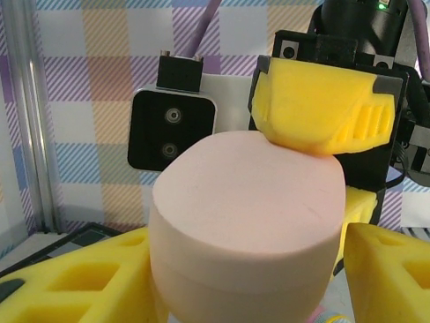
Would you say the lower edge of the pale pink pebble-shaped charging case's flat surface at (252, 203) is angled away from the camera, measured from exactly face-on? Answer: No
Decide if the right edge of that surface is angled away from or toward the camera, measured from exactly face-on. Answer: Away from the camera
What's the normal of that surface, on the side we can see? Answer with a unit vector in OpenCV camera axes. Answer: (0.10, -0.84, -0.53)
